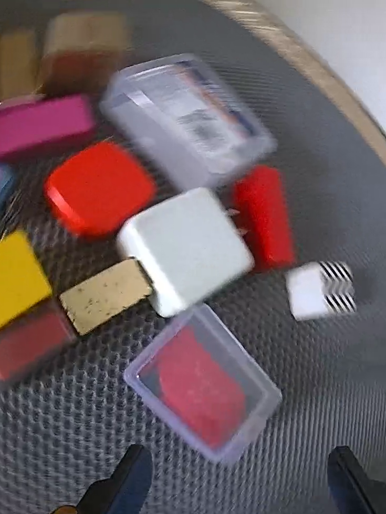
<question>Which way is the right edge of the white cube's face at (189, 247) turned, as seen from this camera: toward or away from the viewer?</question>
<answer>Away</answer>
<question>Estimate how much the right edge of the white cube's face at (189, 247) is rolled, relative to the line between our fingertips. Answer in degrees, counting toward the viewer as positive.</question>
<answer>-31</answer>
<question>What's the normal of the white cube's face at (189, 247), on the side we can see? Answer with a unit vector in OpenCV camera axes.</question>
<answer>x=0.40, y=-0.26, z=-0.88</answer>
